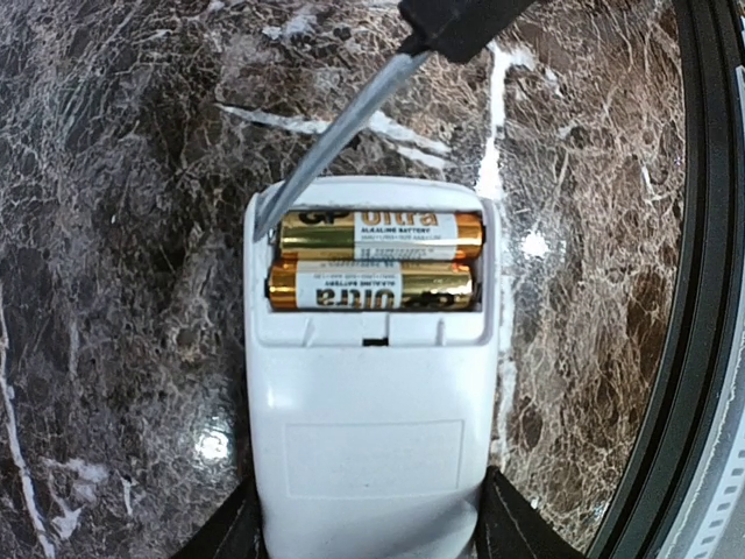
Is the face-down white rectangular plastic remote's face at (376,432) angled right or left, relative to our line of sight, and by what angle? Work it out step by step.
Normal (right, down, forward): x=0.10, y=0.02, z=-0.99
Result: Right by 7 degrees.
